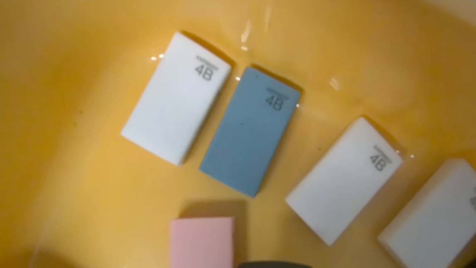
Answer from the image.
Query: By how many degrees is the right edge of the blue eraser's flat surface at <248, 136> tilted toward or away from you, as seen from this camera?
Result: 2 degrees toward me
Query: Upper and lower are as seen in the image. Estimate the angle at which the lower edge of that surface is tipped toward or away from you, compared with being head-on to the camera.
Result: 5 degrees toward me
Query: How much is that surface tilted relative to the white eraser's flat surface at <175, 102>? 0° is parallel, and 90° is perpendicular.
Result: 1 degree
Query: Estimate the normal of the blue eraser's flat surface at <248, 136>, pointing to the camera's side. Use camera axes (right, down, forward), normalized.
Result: [-0.07, -0.09, -0.99]
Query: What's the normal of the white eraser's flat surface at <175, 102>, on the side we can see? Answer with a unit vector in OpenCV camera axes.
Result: [-0.05, -0.08, -1.00]
